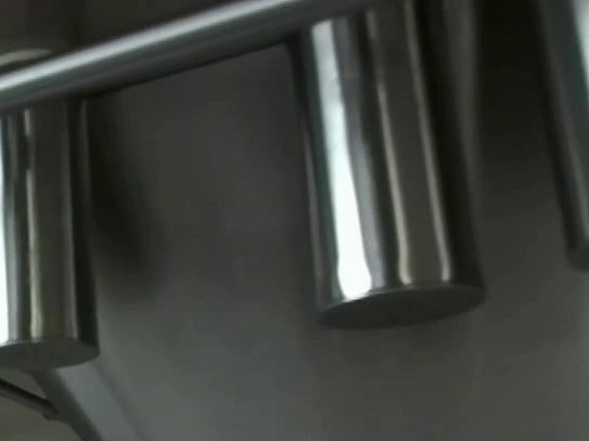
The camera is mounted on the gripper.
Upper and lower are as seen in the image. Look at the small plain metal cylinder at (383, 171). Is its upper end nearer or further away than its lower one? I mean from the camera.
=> Further away.
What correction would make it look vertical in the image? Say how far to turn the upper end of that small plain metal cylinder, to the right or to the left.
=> Turn it right by 6 degrees.
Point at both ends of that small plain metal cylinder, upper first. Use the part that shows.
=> (366, 8) and (398, 325)
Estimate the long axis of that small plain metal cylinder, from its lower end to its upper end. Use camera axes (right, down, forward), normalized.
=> x=-0.10, y=-0.92, z=0.38
